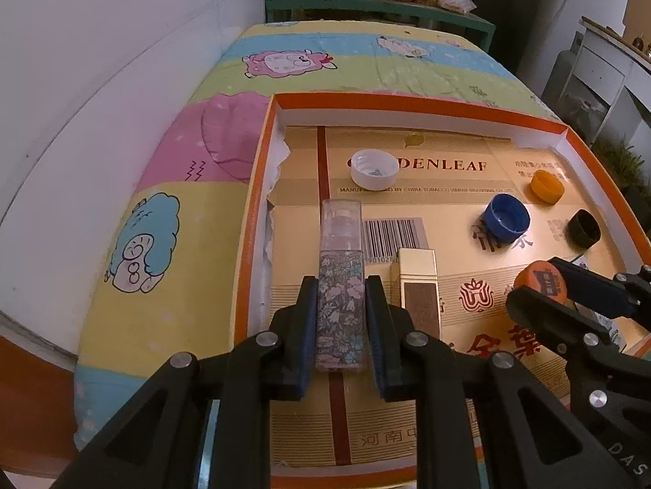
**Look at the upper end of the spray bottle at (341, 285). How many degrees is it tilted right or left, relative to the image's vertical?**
0°.

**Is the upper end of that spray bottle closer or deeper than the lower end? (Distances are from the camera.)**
Deeper.

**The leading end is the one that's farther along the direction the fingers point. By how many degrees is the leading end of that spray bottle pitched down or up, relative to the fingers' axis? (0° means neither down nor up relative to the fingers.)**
38° up.

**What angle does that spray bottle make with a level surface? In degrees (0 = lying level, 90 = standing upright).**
3°.

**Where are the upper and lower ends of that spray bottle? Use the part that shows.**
(341, 199) and (341, 370)

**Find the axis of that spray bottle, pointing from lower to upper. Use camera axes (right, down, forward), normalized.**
[0.03, -0.86, 0.50]

